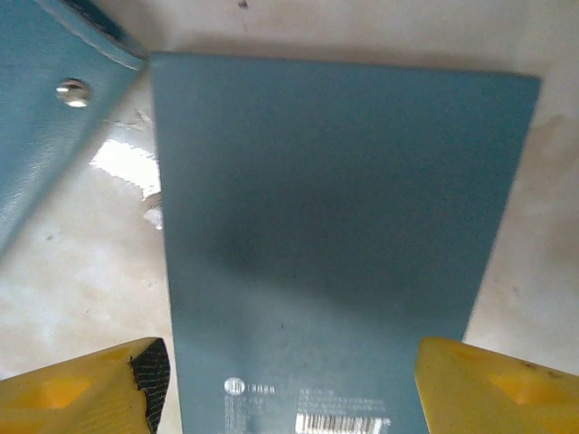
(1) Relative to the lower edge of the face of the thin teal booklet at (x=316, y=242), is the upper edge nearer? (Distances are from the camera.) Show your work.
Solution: Normal (right, down, forward): (-0.03, 0.35, -0.94)
Result: Yes
